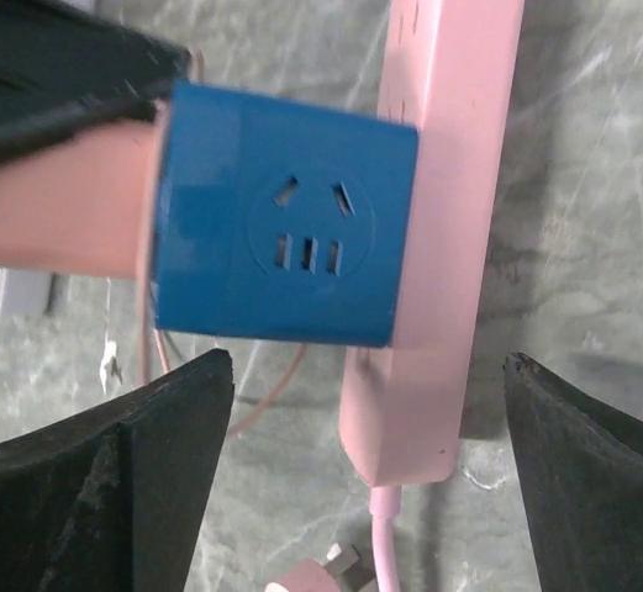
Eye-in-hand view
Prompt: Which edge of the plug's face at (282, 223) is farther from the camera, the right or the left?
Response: Right

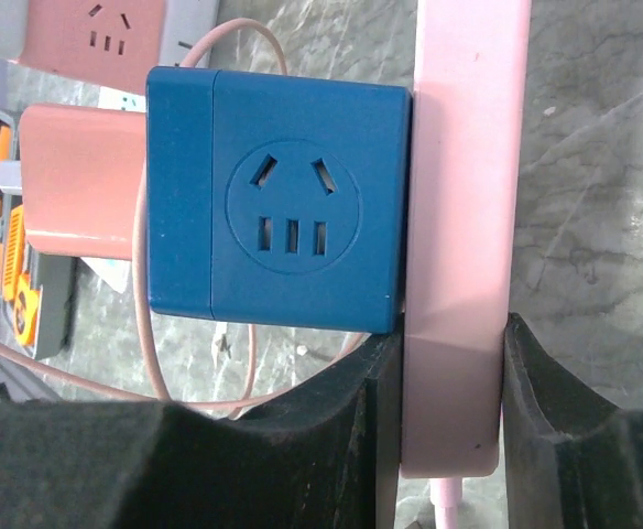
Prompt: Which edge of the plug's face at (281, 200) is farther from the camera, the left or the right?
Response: Left

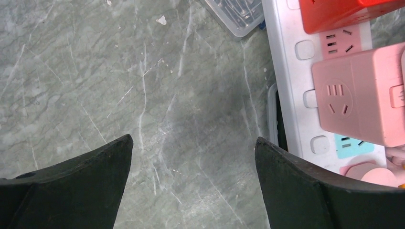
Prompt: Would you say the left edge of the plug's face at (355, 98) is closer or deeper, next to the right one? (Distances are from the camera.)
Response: Deeper

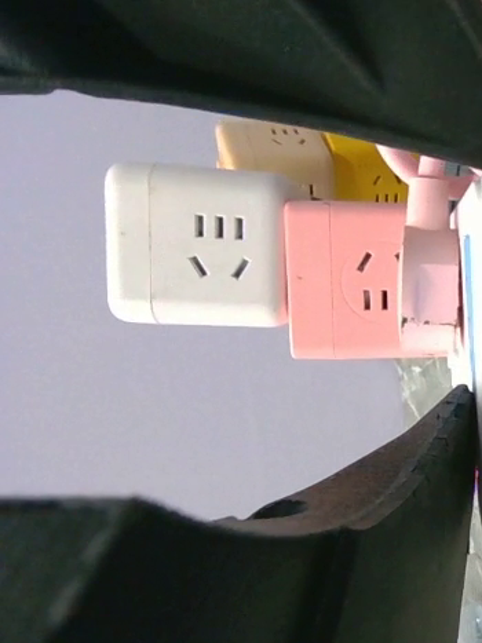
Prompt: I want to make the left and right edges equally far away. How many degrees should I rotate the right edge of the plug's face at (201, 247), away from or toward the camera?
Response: Turn it away from the camera by 21°

